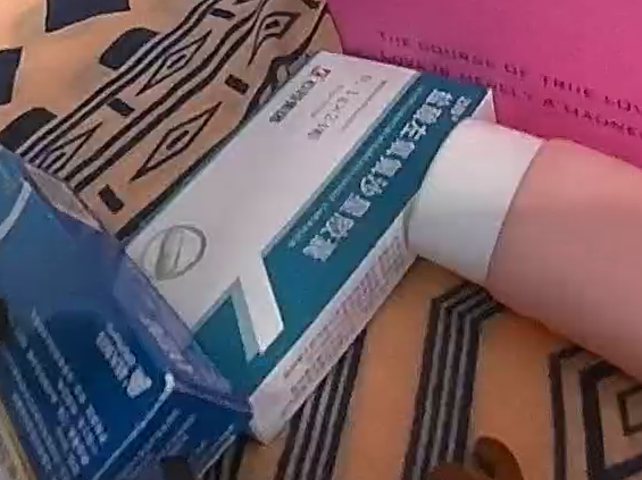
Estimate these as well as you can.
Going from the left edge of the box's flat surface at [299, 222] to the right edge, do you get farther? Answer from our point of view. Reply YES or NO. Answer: NO
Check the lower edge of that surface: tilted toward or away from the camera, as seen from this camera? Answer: Toward
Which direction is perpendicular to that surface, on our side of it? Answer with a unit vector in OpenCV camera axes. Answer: [-0.21, -0.66, -0.72]
